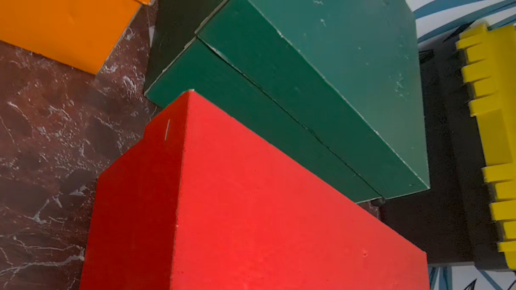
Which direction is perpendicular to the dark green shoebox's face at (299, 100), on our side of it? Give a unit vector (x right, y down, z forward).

x=-0.01, y=0.83, z=-0.56

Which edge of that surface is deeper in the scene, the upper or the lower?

the lower edge

